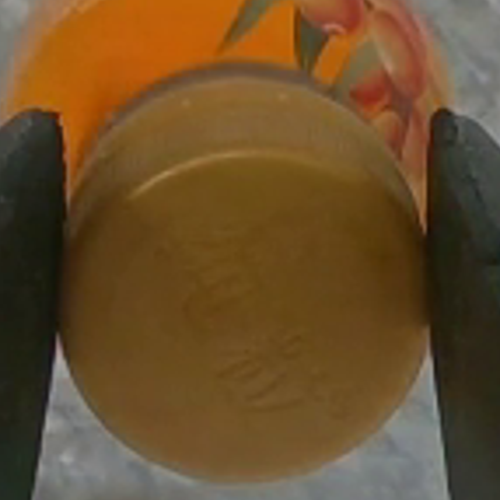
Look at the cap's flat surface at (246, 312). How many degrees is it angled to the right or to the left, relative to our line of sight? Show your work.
Normal (right, down, forward): (0.04, 0.45, -0.89)
Result: Right by 2 degrees.
